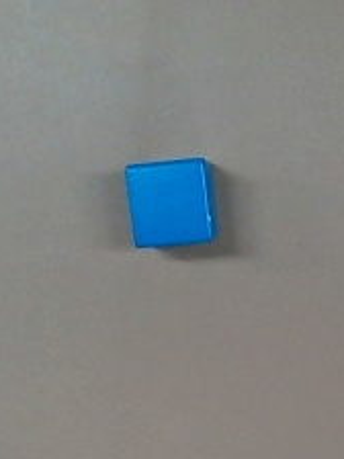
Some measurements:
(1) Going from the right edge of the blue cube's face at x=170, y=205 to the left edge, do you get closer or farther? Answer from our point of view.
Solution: Farther.
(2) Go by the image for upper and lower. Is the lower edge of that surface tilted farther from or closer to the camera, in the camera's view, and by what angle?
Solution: Farther from the camera by 3°.
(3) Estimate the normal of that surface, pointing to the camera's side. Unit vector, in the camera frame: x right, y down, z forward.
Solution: (-0.18, 0.09, -0.98)
